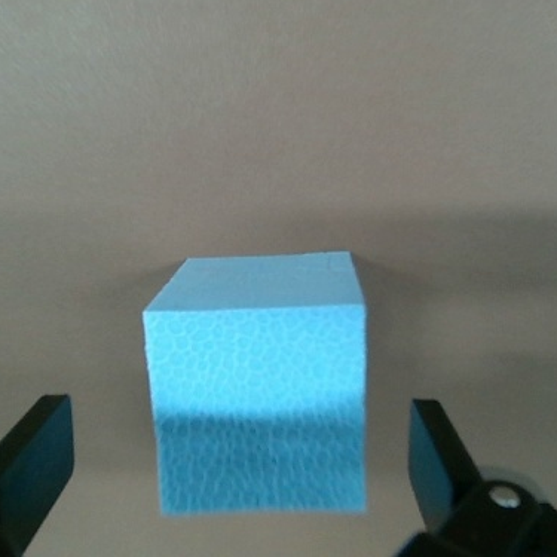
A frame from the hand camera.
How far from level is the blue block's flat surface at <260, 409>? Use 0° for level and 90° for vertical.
0 deg
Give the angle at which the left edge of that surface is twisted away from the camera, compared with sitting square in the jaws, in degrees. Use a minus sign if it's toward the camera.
2
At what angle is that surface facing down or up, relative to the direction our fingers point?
0 deg
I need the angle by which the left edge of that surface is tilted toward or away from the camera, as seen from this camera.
away from the camera by 4 deg
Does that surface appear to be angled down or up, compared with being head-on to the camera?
down
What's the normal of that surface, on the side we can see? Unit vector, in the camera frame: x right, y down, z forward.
(-0.03, 0.25, -0.97)
